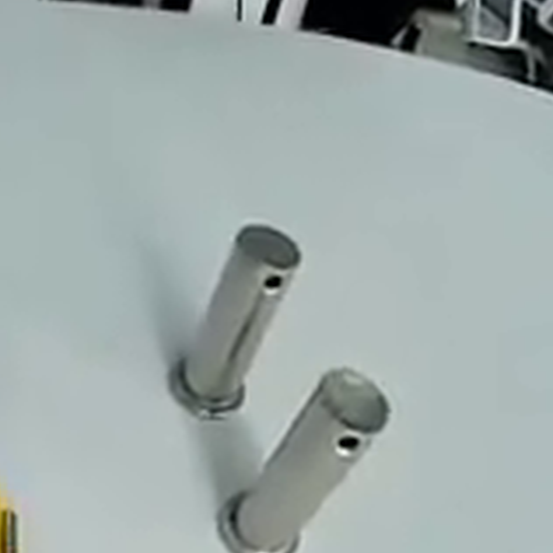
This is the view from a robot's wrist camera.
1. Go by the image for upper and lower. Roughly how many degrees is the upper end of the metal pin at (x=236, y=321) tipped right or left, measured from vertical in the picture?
25 degrees right
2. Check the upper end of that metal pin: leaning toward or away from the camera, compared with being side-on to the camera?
Toward
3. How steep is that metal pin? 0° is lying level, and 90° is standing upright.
90 degrees
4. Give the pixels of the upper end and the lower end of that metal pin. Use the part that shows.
(x=277, y=230) and (x=193, y=412)
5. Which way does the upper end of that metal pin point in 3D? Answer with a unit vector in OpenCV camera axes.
[0.36, -0.74, -0.57]
